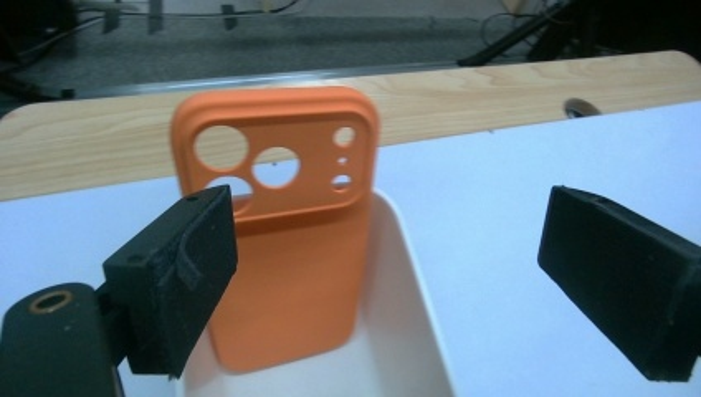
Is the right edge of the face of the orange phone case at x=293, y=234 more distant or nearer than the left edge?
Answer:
More distant.
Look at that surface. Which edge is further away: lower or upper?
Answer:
Lower.
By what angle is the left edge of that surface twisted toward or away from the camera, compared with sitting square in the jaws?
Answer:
Toward by 14 degrees.
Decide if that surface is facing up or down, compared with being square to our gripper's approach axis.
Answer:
Down.
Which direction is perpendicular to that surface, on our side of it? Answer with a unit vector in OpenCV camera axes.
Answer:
[0.24, 0.54, -0.80]
